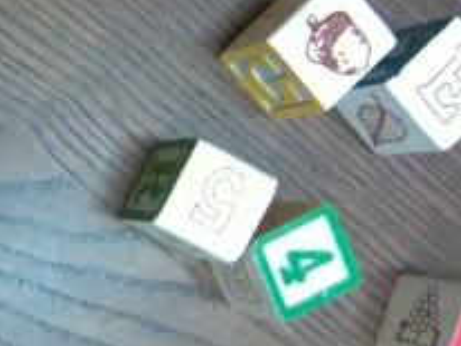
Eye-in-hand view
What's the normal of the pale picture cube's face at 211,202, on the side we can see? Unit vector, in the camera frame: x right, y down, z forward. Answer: (0.48, 0.01, -0.88)
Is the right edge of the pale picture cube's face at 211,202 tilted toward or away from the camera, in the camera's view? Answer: Away.
